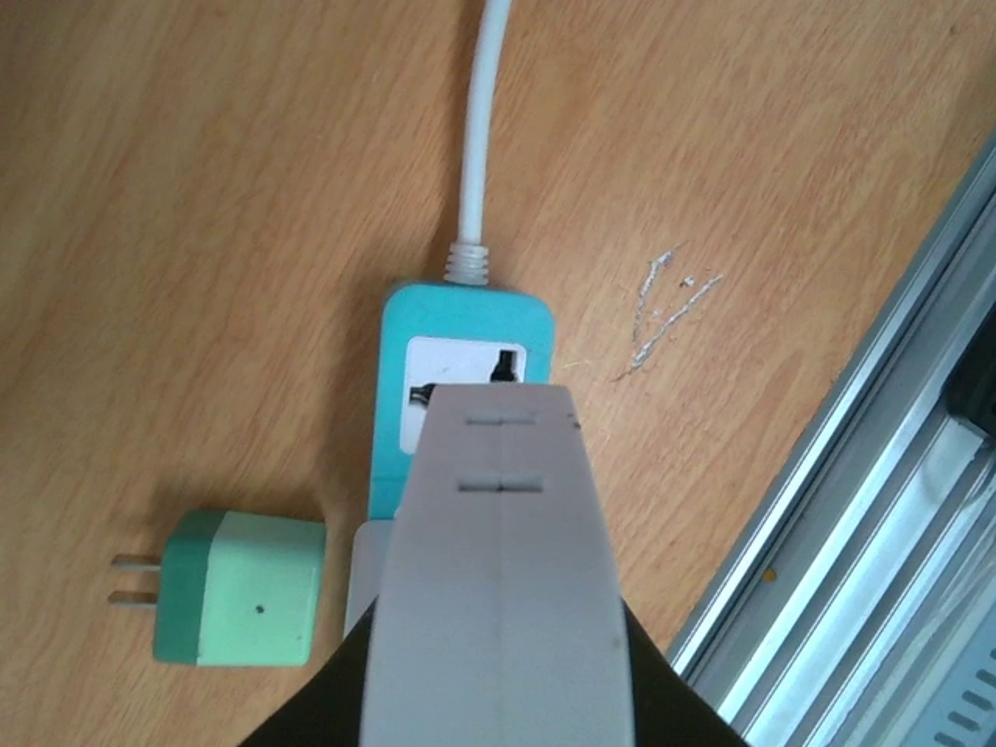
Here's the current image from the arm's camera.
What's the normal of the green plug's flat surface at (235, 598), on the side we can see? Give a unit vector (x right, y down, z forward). [0.24, 0.20, -0.95]
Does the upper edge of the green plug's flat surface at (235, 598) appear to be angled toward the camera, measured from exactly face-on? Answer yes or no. yes
